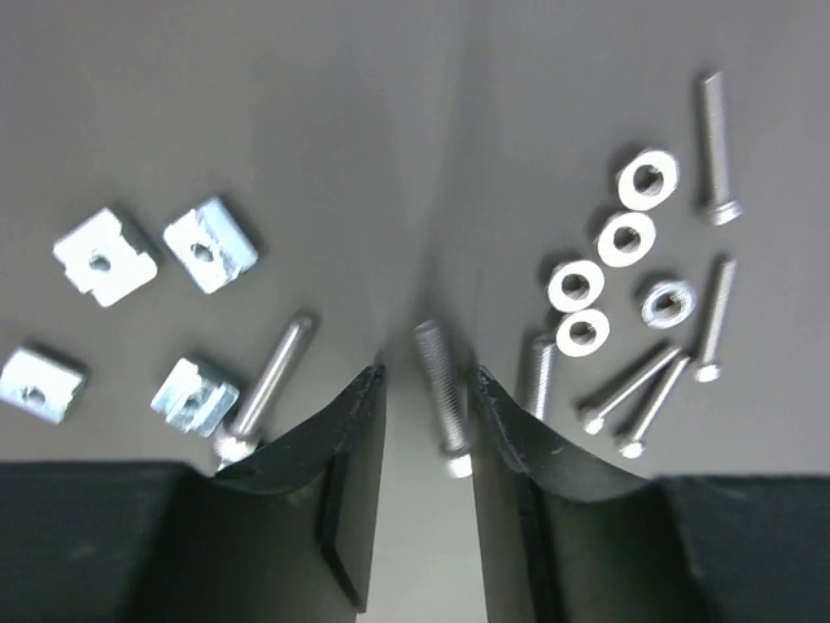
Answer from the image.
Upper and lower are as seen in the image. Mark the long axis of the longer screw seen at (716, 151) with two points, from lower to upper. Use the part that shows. (723, 224) and (710, 74)
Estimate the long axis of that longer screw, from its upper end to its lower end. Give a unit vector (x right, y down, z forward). (0.32, 0.87, 0.38)
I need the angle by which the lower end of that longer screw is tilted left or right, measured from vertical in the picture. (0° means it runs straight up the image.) right by 5 deg
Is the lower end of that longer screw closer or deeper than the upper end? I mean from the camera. deeper
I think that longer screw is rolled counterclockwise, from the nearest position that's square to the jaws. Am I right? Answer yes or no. yes
